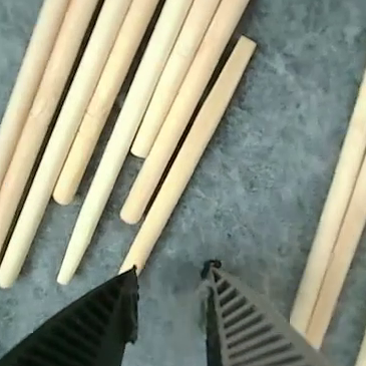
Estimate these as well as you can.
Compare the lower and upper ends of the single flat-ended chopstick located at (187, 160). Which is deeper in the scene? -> the lower end
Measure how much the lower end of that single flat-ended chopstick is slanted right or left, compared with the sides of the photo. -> 27 degrees left
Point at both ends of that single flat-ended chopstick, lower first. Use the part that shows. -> (129, 273) and (248, 38)
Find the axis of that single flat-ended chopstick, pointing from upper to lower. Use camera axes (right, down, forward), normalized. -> x=-0.44, y=0.86, z=0.28
